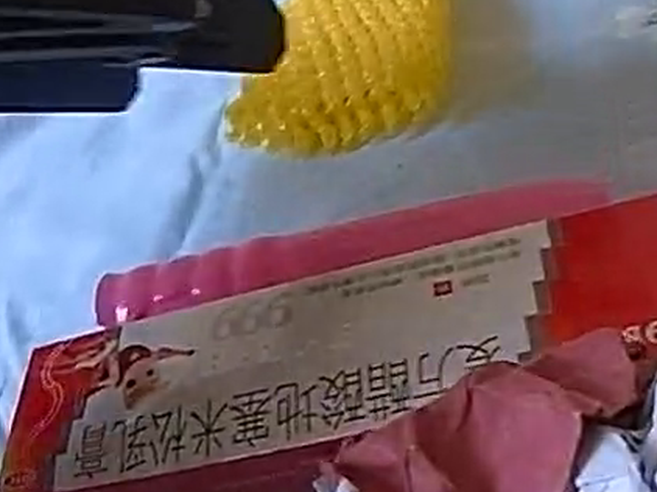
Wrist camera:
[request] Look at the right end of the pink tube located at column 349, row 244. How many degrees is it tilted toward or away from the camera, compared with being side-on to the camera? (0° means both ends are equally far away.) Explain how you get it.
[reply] Ends: right column 608, row 187; left column 92, row 303
Axis, left to right (right, down, forward): (0.94, -0.21, -0.27)
Result: 15 degrees toward
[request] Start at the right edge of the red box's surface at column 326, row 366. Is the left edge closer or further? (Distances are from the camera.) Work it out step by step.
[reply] Normal (right, down, forward): (-0.33, -0.71, -0.62)
Result: further
